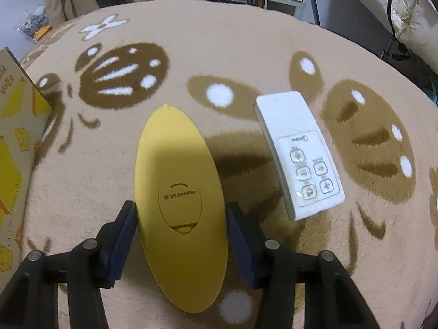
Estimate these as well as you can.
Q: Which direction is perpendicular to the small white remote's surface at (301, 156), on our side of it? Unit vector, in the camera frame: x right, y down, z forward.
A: x=-0.02, y=-0.38, z=-0.93
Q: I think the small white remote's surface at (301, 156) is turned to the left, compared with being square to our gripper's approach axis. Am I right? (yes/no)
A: yes
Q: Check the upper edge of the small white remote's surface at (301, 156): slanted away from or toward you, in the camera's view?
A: away from me
